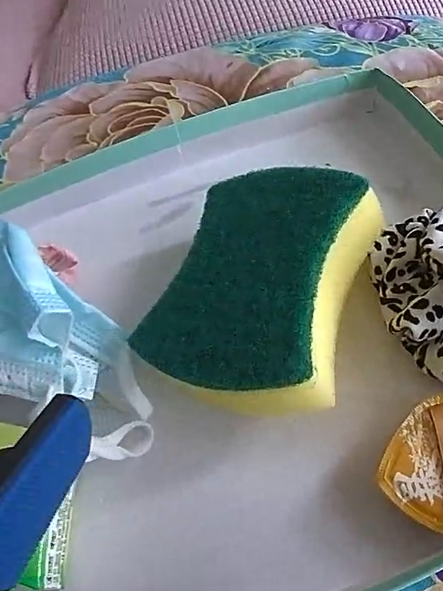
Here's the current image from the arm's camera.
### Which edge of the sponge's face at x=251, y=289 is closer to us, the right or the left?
right

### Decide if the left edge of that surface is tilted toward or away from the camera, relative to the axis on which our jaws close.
away

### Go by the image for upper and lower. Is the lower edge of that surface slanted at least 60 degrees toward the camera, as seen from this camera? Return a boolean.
false

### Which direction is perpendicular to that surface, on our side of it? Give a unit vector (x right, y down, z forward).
(-0.44, -0.53, -0.72)

